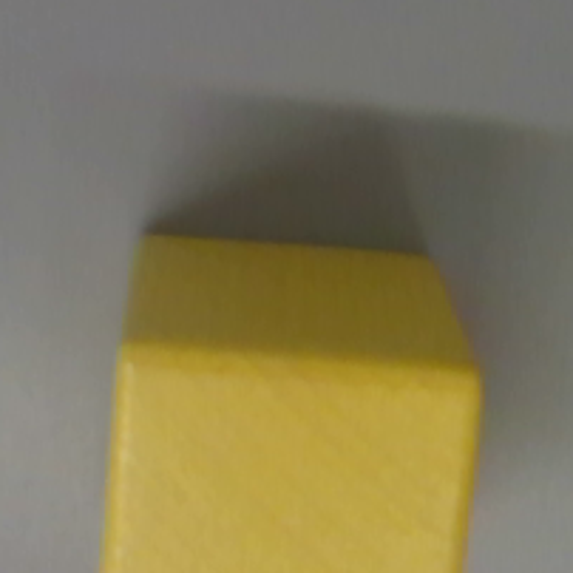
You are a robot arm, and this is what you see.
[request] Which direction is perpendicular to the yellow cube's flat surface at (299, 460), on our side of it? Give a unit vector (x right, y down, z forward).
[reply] x=0.05, y=0.31, z=-0.95
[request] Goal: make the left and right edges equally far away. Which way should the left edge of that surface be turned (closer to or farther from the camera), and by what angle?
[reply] Turn it 3° farther from the camera
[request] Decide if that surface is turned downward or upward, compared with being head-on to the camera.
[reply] Downward
